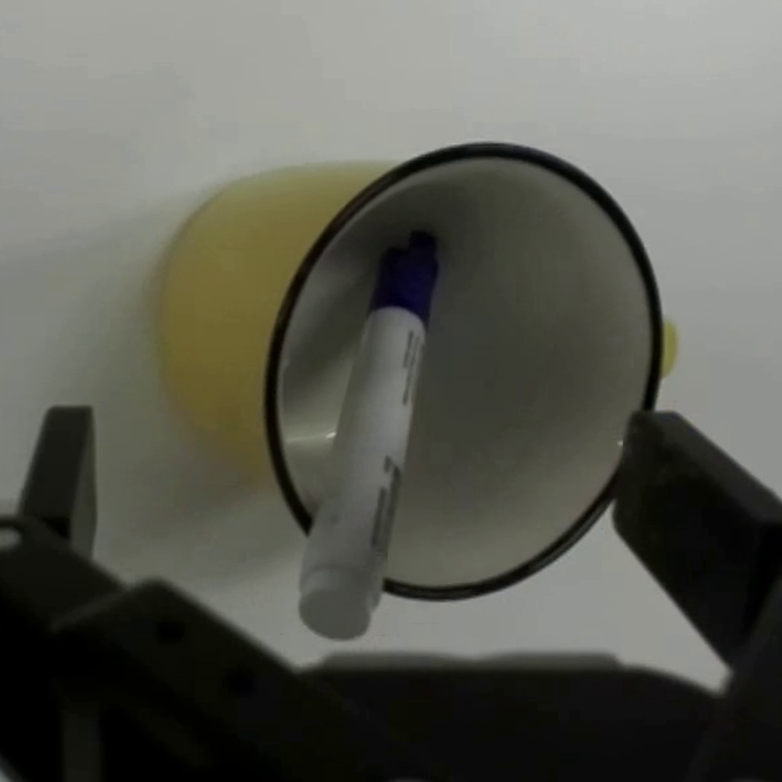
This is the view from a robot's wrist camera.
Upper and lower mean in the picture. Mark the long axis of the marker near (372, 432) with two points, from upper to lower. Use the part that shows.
(415, 231) and (328, 637)
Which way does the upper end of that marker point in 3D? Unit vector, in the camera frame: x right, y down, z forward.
x=0.13, y=-0.62, z=0.78
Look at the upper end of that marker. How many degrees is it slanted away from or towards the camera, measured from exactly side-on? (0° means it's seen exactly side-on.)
51° away
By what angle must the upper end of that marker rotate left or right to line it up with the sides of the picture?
turn it 12° left
